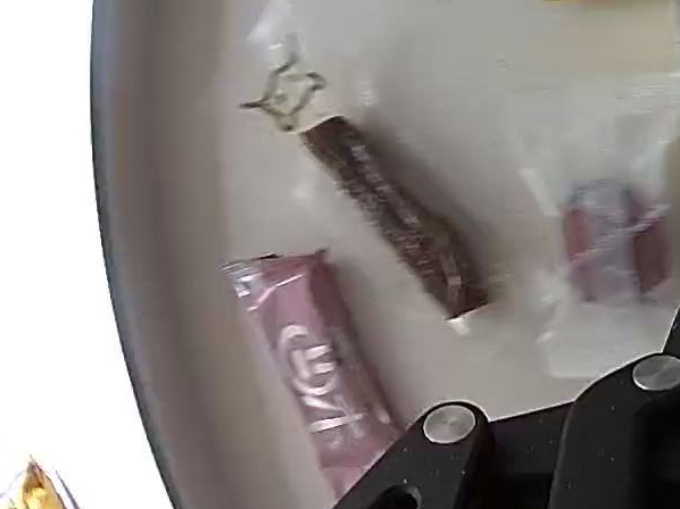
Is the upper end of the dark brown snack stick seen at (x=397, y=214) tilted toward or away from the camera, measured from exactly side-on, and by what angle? 16° away from the camera
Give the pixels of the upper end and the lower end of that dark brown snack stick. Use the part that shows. (x=318, y=116) and (x=483, y=305)
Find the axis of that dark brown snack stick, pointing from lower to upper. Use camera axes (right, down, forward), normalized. (-0.65, -0.71, 0.28)
